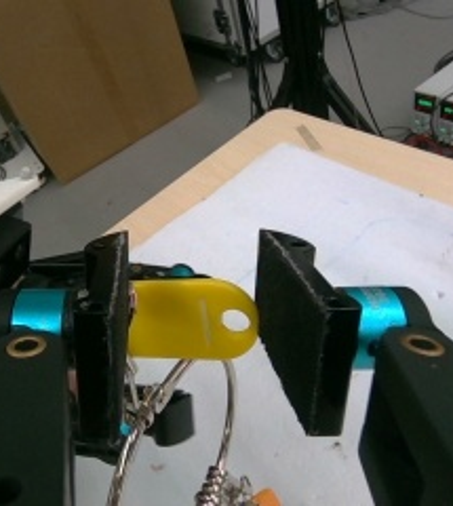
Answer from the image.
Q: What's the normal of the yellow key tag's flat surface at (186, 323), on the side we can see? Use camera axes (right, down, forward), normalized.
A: x=0.03, y=0.26, z=-0.97
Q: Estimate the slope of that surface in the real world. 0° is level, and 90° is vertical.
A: 60 degrees
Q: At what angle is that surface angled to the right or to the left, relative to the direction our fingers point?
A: left by 8 degrees
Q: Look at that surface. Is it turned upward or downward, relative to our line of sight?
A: down
